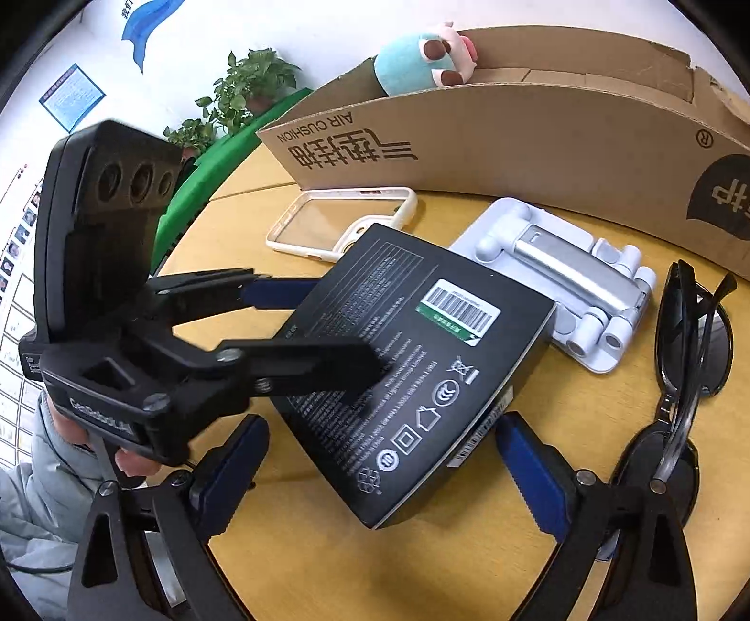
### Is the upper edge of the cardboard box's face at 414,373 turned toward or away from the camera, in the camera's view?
away

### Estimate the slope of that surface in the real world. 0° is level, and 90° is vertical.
2°

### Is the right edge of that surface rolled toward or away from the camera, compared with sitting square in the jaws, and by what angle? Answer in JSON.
{"direction": "toward", "degrees": 24}

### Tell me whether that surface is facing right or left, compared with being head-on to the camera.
left

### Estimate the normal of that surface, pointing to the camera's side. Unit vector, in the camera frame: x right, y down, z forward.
(-0.42, -0.46, -0.78)

